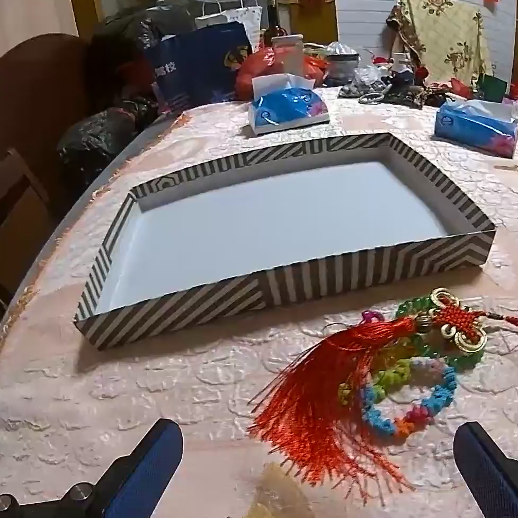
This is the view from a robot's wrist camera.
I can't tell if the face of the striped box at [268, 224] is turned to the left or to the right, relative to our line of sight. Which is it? Left
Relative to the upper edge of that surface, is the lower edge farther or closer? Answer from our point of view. Closer
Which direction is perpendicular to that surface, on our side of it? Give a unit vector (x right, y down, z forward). (-0.21, -0.75, -0.63)
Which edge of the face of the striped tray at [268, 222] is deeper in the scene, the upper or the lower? Upper
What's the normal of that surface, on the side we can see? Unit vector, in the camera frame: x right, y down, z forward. (-0.21, -0.75, -0.63)
